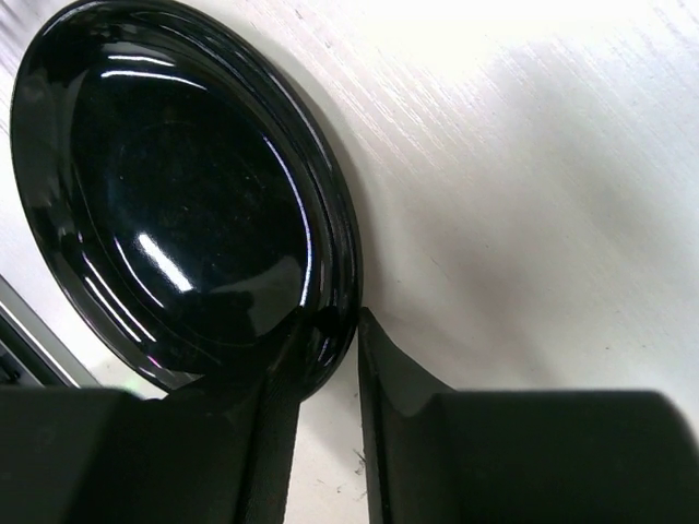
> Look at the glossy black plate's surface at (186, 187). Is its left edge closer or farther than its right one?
farther
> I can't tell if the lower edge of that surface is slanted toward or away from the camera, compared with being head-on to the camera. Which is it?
away
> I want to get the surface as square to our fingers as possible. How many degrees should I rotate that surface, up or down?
turn it down by 27°
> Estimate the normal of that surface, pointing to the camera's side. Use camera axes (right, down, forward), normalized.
x=-0.37, y=0.36, z=-0.85
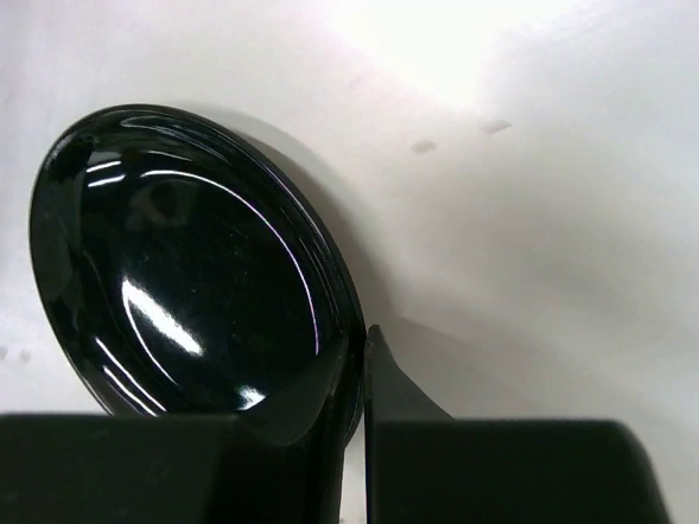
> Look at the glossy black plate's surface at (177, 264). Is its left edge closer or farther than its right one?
farther
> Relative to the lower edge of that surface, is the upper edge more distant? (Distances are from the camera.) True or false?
false
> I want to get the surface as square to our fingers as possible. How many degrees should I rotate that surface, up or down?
turn it down by 35°
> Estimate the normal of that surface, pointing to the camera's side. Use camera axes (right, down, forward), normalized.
x=-0.32, y=0.23, z=-0.92
